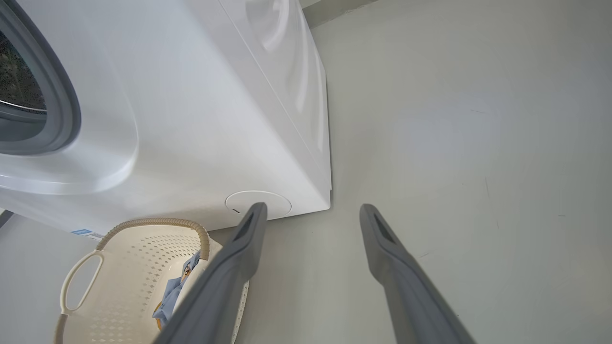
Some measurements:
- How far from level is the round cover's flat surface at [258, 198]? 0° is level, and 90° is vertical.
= 89°
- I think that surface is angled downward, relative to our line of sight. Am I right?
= yes
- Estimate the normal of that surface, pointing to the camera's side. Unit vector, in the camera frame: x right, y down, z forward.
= (0.01, 0.83, -0.55)
